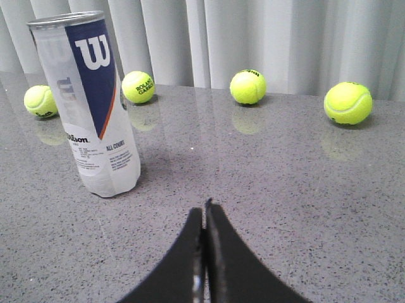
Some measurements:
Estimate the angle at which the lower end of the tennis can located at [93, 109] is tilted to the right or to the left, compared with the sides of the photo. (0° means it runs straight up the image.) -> To the right by 16 deg.
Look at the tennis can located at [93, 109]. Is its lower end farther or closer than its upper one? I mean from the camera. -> Farther.
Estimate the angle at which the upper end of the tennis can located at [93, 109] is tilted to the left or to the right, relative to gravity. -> 0 deg.
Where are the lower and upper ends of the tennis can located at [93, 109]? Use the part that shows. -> [117, 194] and [65, 14]
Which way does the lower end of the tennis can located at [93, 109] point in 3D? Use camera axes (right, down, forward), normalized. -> [0.06, 0.82, 0.57]
